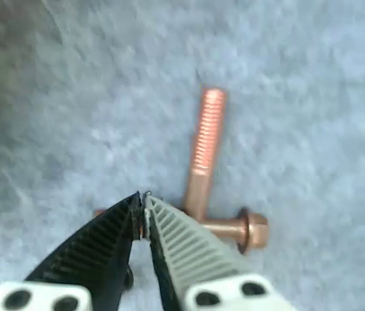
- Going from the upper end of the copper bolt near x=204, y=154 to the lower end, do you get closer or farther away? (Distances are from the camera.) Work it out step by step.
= Ends: lower x=193, y=220; upper x=216, y=88
Axis, upper to lower (right, down, forward): x=-0.11, y=0.87, z=0.49
Result: farther away
